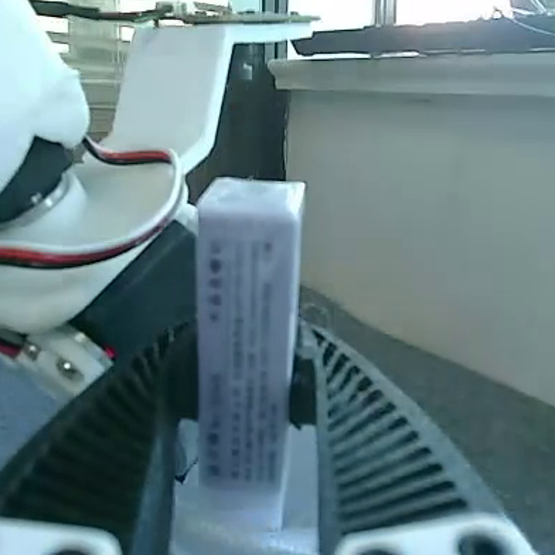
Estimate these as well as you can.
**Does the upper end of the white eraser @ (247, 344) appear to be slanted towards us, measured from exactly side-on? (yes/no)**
yes

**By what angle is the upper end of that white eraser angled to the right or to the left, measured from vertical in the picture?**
1 degree right

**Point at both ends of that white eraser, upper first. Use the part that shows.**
(251, 179) and (243, 528)

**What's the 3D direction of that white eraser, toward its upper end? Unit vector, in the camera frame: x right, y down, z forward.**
[0.04, -0.86, -0.50]

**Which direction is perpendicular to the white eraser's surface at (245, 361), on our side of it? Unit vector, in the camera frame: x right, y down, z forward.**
[-0.05, 0.50, -0.87]

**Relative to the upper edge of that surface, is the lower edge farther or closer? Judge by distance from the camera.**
farther

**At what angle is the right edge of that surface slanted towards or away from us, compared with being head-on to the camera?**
7 degrees towards

